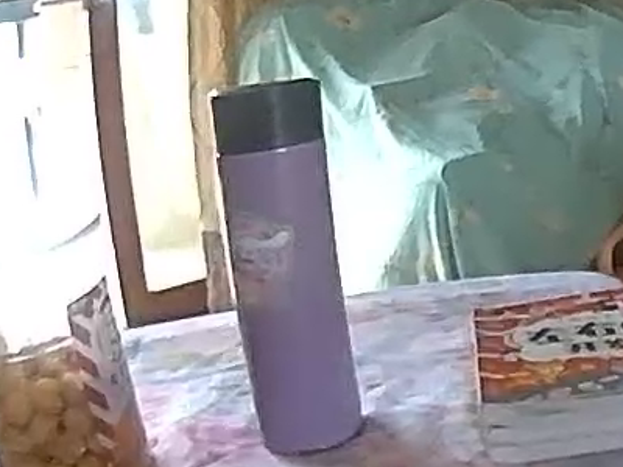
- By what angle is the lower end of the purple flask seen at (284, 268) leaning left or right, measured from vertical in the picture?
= Right by 9°
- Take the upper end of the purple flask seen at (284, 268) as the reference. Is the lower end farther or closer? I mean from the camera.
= Farther
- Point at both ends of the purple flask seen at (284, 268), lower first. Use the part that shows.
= (319, 454) and (262, 81)
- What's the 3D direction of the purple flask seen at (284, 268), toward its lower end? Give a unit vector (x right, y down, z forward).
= x=0.15, y=0.98, z=0.16
